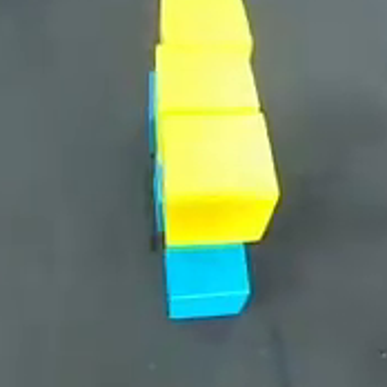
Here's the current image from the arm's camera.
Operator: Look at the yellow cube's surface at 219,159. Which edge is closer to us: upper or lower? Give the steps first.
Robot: Normal (right, down, forward): x=0.04, y=-0.48, z=-0.87
Result: The lower edge.
